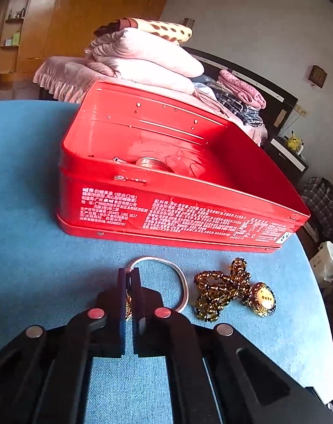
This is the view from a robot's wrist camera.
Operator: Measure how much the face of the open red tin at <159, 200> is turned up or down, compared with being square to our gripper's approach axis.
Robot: Down by 34°
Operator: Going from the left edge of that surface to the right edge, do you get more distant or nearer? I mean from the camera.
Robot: More distant
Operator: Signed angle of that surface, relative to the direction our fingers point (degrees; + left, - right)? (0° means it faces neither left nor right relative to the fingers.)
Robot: -3
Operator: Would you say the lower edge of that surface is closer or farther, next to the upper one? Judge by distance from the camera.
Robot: Farther
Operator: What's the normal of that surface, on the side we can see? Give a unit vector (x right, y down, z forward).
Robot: [0.17, 0.73, -0.66]
